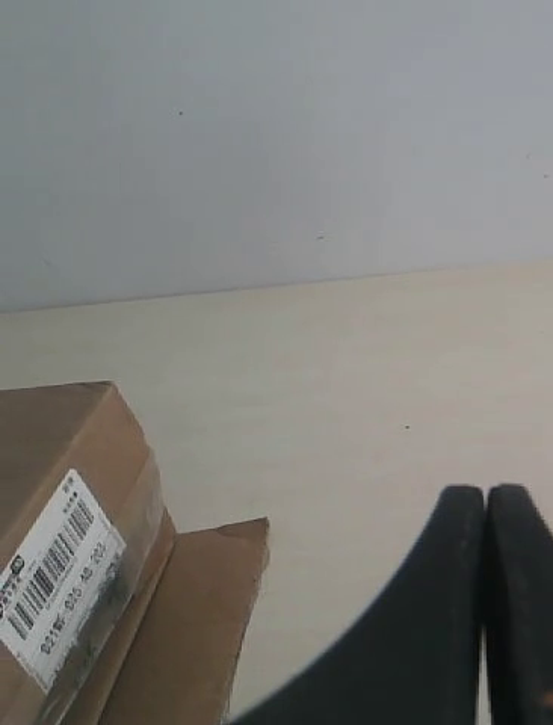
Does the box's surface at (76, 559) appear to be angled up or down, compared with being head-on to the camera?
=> Up
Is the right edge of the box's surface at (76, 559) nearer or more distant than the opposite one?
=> More distant
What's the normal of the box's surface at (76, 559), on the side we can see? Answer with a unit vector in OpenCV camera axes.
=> [0.93, -0.19, -0.31]
